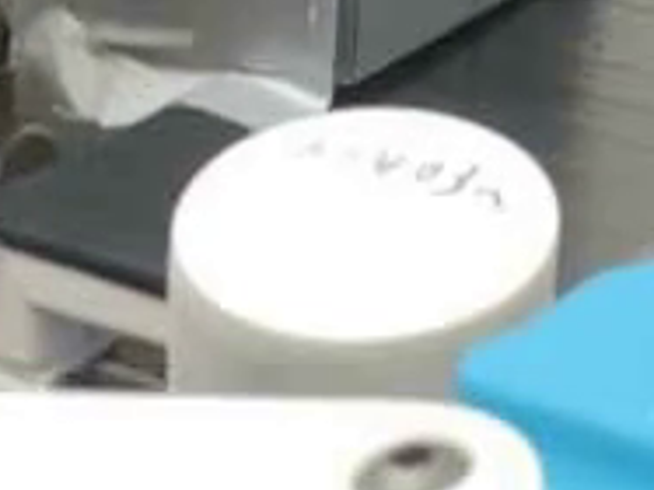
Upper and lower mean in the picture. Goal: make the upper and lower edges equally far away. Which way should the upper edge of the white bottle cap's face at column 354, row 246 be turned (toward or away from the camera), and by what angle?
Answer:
turn it 54 deg toward the camera
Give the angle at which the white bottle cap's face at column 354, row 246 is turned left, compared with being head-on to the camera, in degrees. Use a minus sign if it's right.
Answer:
3
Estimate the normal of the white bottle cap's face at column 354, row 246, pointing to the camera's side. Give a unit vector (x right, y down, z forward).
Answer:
[-0.04, -0.81, -0.58]
